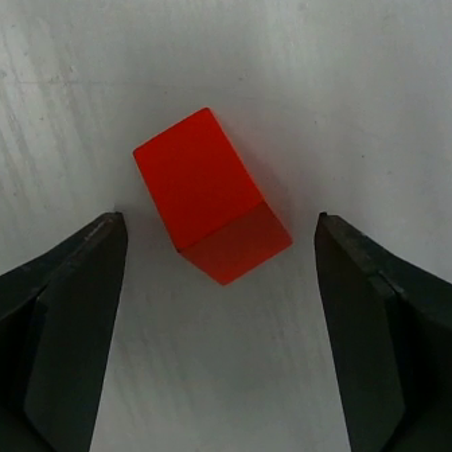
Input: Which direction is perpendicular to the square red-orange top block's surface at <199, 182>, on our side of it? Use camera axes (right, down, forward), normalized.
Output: x=-0.29, y=-0.35, z=-0.89
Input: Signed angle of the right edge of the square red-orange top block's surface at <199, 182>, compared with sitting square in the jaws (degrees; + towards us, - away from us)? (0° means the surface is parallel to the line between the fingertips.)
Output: 16
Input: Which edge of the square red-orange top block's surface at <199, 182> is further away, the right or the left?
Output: the left edge
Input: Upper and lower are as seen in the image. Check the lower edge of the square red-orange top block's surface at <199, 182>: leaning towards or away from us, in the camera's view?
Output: towards us
